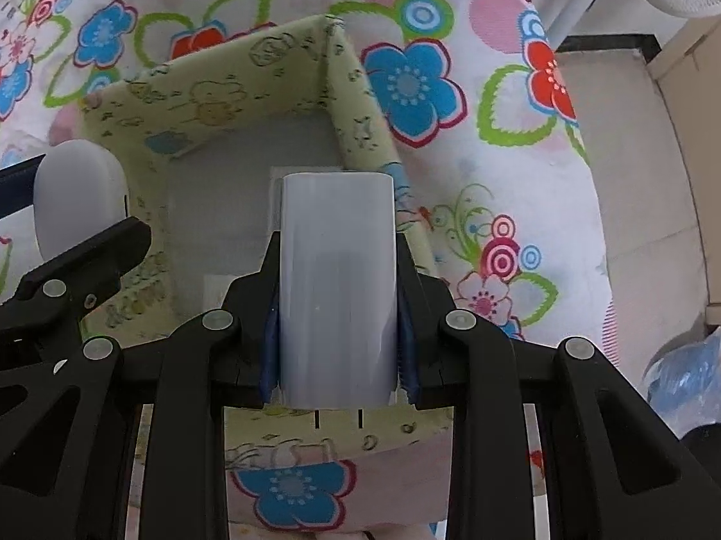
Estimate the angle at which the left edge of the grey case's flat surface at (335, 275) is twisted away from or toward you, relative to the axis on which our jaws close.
away by 5°
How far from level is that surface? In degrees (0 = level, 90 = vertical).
4°
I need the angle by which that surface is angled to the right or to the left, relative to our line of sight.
left by 5°
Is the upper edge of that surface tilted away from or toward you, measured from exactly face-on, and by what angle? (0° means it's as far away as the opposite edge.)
away by 4°
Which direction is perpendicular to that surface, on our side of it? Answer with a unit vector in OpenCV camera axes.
[-0.03, -0.08, -1.00]
